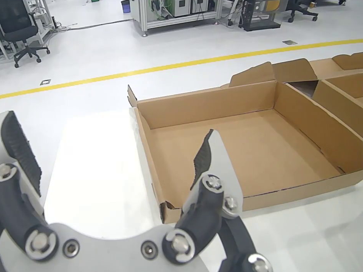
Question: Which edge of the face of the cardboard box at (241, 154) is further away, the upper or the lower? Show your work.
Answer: Normal (right, down, forward): (0.07, -0.71, -0.70)
Result: Upper.

